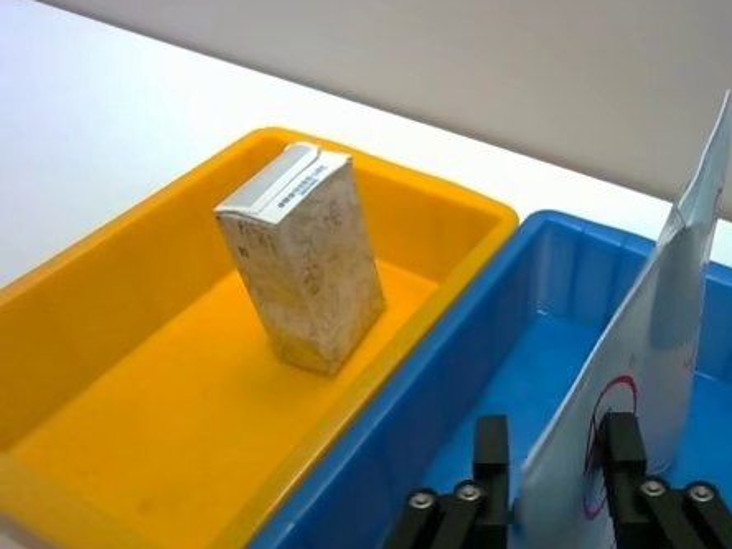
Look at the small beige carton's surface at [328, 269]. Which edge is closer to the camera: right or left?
the left edge
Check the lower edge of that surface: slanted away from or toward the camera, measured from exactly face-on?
away from the camera
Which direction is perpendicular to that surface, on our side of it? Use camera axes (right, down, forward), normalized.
[0.83, 0.22, -0.51]
